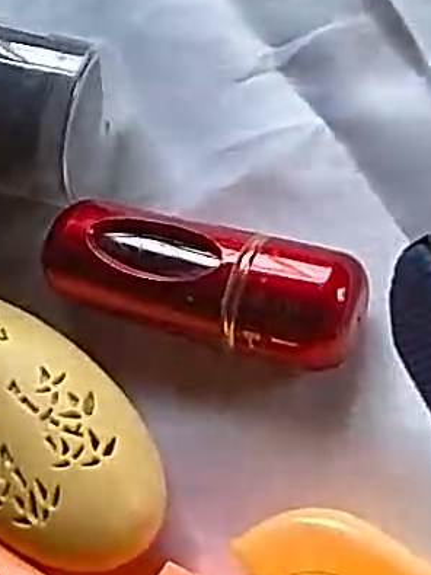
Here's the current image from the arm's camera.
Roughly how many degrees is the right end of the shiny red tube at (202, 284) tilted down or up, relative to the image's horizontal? Down by 16 deg
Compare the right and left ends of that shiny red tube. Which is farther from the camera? Left
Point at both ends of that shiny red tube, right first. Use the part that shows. (360, 325) and (45, 237)
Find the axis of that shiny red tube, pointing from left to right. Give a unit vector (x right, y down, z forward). [0.90, 0.26, -0.36]
